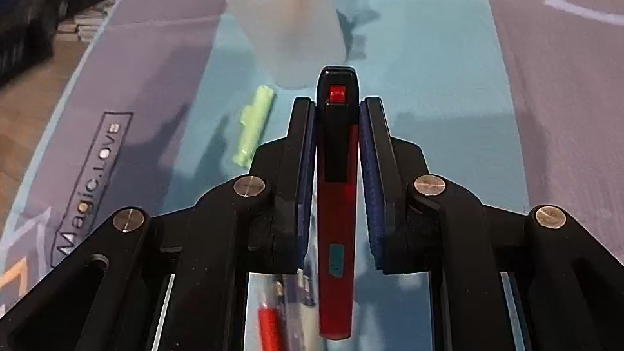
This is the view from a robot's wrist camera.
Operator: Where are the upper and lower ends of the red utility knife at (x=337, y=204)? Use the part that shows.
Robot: (x=338, y=67) and (x=337, y=339)
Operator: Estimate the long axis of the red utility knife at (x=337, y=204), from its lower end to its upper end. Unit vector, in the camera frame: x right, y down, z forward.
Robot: x=-0.01, y=-0.91, z=-0.41
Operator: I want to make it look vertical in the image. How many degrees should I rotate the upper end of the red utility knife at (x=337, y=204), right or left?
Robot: 0°
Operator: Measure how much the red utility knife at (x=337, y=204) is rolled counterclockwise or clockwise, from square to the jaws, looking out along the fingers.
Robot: 0°
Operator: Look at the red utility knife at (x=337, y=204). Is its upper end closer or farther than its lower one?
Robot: closer
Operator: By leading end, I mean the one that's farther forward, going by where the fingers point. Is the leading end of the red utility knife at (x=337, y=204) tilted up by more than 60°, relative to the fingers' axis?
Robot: yes
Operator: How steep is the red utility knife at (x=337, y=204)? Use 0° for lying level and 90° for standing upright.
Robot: 45°
